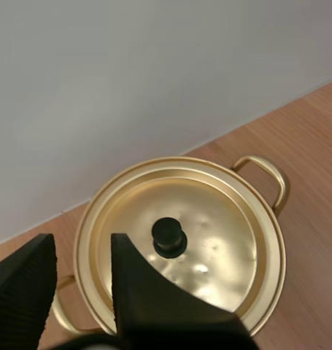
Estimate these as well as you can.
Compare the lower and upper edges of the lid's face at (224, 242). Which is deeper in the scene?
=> Upper
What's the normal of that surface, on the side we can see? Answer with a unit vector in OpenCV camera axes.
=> x=-0.10, y=-0.52, z=-0.85
